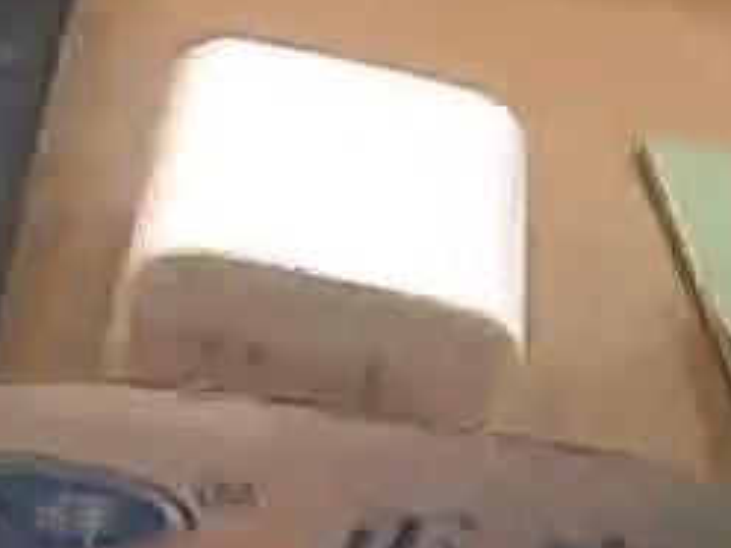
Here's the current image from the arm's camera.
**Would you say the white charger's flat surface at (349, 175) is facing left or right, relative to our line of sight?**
Right.

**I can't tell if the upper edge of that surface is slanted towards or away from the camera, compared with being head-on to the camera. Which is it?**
Away.

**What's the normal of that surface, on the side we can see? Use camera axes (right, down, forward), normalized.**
x=0.24, y=-0.73, z=-0.64

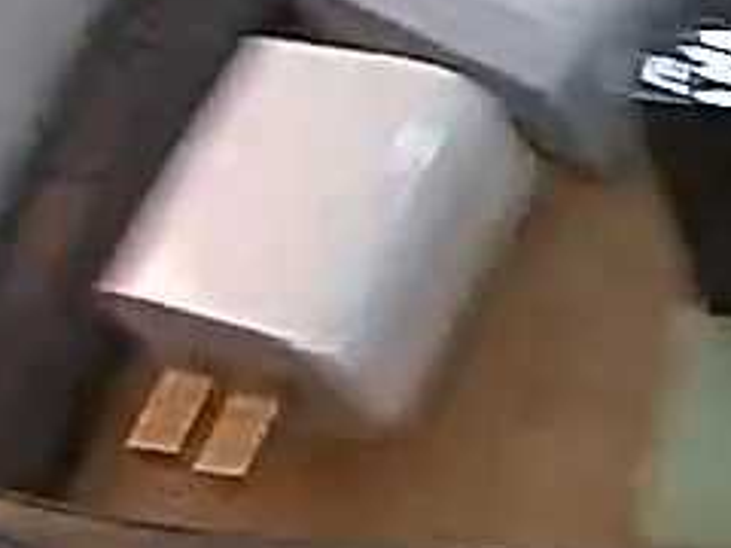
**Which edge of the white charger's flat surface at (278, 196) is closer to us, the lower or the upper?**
Lower.

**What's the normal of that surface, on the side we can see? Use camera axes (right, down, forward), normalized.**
x=-0.46, y=-0.54, z=-0.71

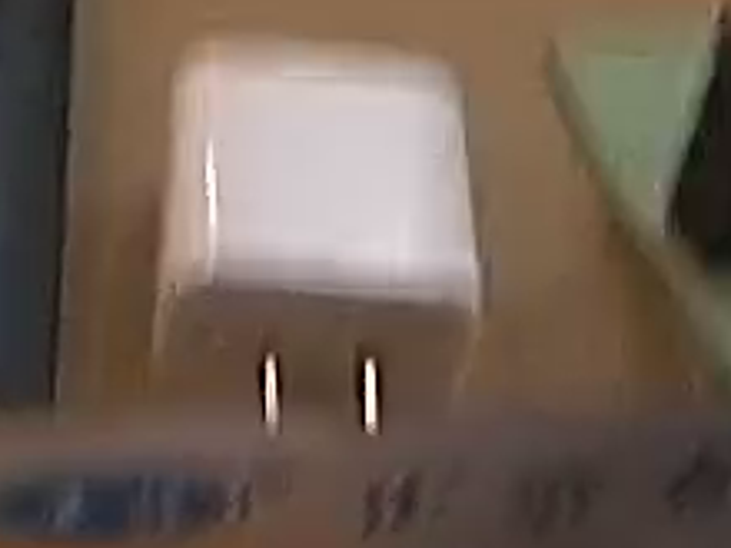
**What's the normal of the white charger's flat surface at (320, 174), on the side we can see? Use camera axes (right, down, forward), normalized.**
x=0.19, y=-0.69, z=-0.70

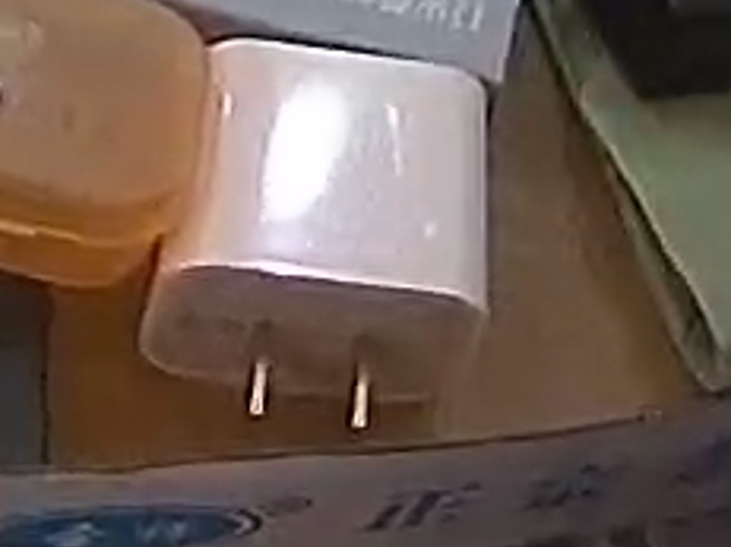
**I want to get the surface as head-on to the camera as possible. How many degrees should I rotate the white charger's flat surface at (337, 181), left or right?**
Turn it left by 18°.

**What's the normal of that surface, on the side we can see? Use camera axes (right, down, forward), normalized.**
x=0.25, y=-0.59, z=-0.77

